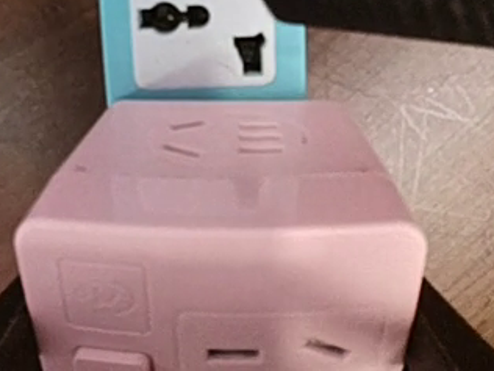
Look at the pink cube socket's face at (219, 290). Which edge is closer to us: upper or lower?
Upper

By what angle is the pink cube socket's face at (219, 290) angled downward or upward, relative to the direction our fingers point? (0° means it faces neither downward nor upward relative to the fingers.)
Up by 19°

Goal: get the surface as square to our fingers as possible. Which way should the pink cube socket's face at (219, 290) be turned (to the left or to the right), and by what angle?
Turn it right by 2°

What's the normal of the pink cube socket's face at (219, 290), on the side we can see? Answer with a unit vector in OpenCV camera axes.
[0.02, 0.41, -0.91]

